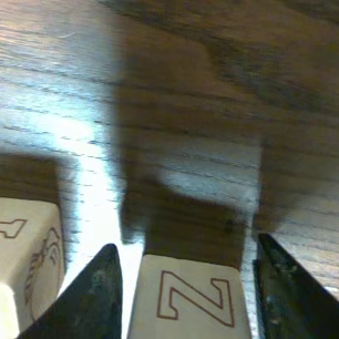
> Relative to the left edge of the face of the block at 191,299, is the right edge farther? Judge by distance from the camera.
yes
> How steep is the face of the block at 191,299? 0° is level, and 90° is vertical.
87°
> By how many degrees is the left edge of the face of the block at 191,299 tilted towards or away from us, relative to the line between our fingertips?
towards by 7°
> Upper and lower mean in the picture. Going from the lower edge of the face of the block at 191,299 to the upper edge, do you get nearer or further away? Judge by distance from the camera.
further away
